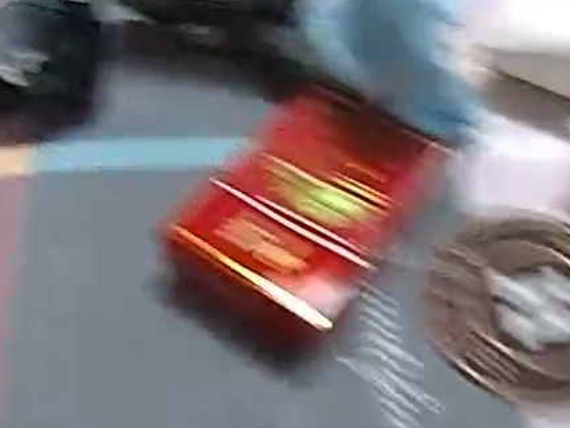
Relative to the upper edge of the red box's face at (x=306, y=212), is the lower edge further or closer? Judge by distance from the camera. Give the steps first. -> Normal (right, down, forward): (0.07, -0.66, -0.75)
Result: closer
